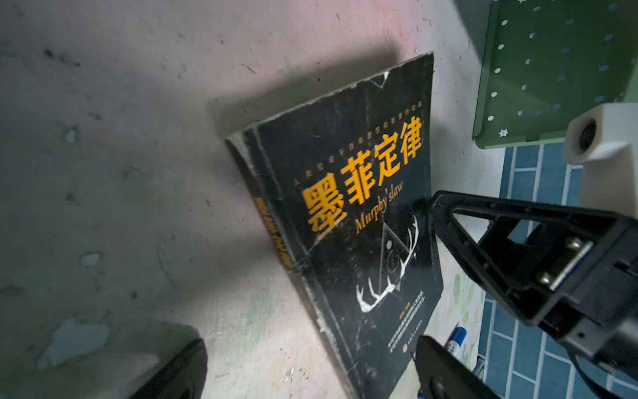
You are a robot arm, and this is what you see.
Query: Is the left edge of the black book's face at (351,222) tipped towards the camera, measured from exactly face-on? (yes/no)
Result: Yes
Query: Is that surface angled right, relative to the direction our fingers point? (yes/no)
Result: Yes
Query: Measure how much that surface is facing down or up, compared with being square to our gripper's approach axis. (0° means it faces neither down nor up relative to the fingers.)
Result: Up by 15 degrees
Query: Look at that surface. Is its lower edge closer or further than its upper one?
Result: Further
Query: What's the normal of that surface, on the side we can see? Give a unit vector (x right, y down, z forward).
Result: [0.67, 0.09, -0.73]
